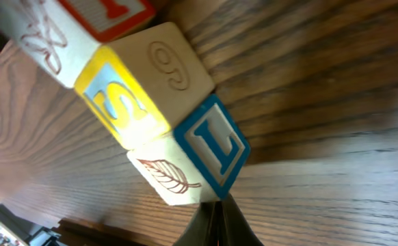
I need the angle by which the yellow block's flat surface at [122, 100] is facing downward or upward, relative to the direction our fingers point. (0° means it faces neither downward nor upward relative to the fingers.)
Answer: 11 degrees down
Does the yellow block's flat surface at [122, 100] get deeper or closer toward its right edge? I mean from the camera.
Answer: Closer
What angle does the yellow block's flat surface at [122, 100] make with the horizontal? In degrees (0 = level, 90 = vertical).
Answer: 1 degree
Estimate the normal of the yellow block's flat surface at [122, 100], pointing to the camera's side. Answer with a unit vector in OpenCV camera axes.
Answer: x=-0.46, y=0.54, z=-0.71
